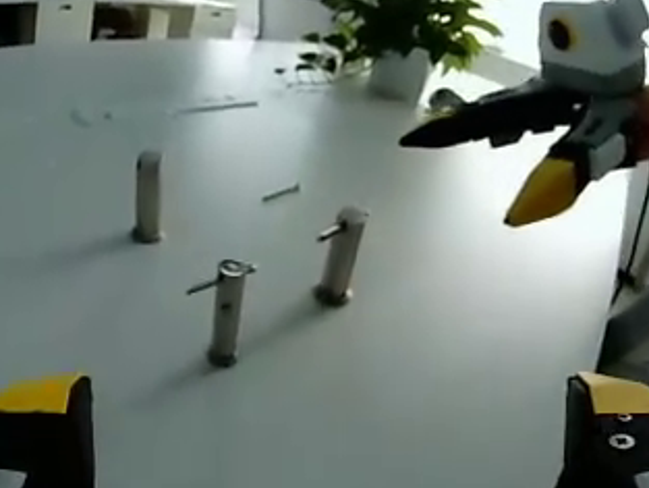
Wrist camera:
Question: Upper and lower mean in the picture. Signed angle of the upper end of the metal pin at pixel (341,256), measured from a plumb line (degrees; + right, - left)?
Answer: -2

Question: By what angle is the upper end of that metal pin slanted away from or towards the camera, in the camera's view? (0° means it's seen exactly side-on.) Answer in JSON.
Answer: {"direction": "towards", "degrees": 34}

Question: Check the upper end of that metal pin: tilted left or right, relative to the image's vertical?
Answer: right

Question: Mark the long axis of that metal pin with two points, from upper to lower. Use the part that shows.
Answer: (352,207) and (330,305)

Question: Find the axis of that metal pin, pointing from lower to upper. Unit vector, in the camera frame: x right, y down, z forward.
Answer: [0.17, -0.83, -0.53]

